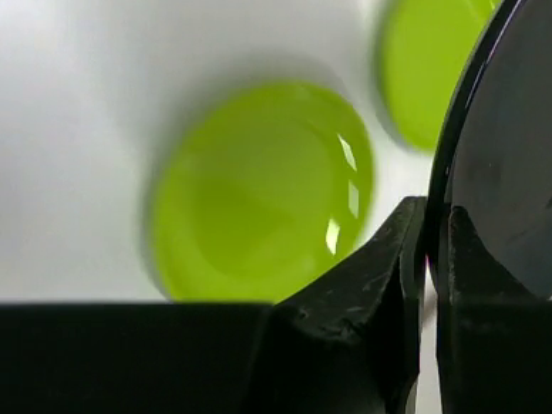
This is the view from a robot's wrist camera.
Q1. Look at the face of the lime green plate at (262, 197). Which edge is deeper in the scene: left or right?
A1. the right edge

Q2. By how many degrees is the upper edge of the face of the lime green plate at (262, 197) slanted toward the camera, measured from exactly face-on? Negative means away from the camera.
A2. 21

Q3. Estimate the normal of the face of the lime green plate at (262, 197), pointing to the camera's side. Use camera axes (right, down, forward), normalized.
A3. [0.55, 0.31, -0.77]

